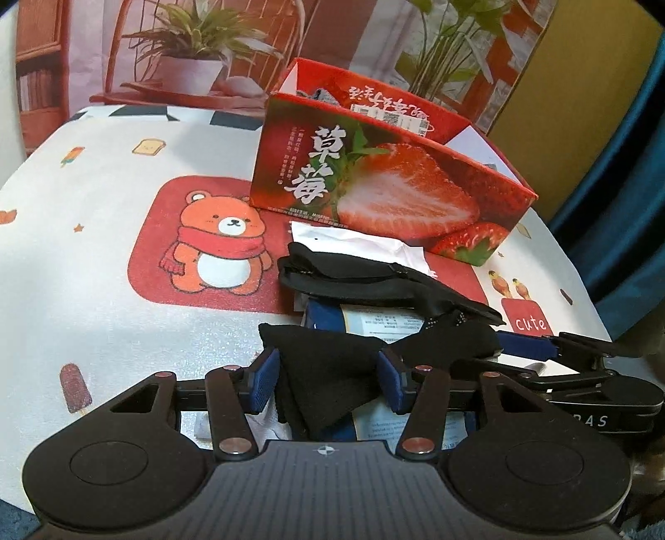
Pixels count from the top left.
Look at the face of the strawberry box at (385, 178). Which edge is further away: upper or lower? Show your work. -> Normal (right, down, forward): x=-0.01, y=0.73, z=-0.68
Result: The lower edge.
